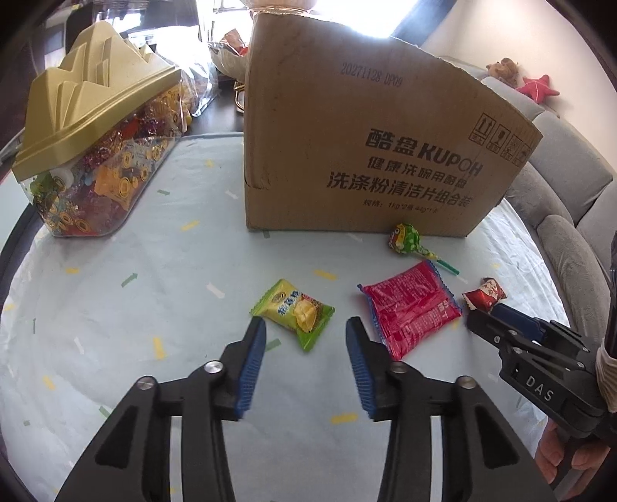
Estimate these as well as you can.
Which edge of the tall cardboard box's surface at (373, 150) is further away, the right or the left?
right
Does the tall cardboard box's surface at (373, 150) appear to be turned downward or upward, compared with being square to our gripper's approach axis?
down
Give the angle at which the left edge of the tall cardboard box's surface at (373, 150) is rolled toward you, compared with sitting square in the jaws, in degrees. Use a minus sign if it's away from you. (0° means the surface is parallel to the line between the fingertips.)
6
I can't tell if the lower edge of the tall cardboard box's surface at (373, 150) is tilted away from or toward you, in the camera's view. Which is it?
away
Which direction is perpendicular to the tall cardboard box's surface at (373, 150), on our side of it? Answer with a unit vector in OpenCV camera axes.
x=0.12, y=0.82, z=-0.56
